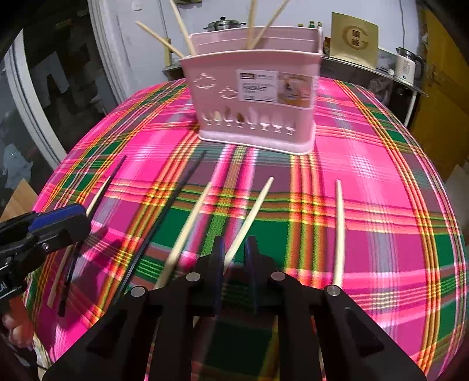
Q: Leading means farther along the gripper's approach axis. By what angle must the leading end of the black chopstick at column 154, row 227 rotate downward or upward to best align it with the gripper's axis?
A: Turn it down by 40°.
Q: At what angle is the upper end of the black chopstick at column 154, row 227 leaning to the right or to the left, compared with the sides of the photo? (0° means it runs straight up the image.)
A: Right by 31°.
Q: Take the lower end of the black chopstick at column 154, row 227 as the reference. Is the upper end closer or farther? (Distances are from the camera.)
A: Farther.
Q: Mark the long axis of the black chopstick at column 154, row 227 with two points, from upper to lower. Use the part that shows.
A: column 205, row 151 and column 112, row 306
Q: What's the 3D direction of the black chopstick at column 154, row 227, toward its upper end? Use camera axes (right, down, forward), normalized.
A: (0.36, -0.75, 0.56)
